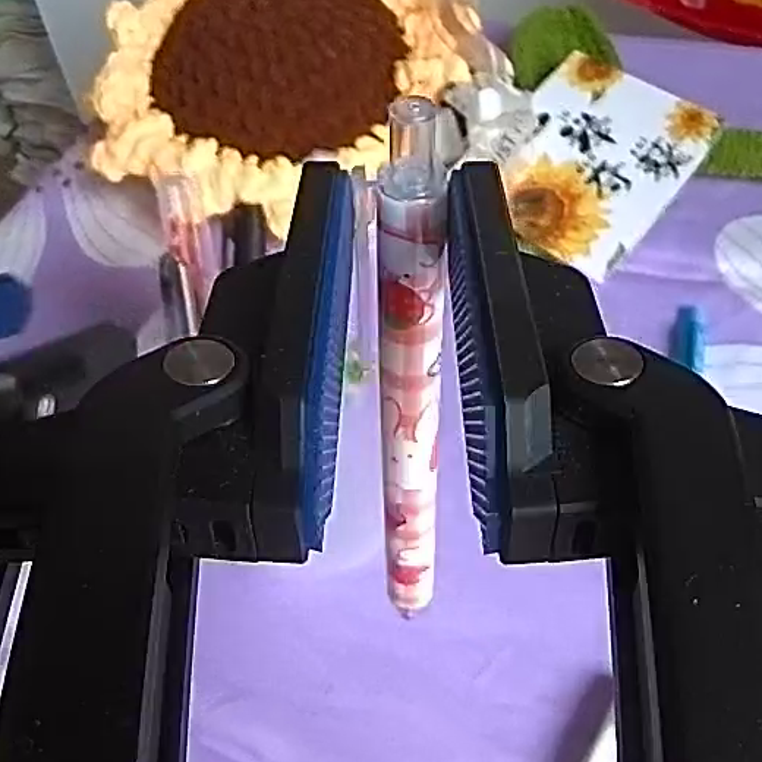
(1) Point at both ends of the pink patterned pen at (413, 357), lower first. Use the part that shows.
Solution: (411, 614) and (413, 95)
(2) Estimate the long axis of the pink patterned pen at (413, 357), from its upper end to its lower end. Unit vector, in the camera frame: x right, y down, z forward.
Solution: [0.02, 0.61, 0.79]
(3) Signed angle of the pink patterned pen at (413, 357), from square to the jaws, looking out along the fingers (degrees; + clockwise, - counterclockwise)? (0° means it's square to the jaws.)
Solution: -1
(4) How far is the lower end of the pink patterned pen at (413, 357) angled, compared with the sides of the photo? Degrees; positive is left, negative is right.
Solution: 0
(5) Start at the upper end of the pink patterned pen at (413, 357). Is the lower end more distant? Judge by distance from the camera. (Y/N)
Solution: Y
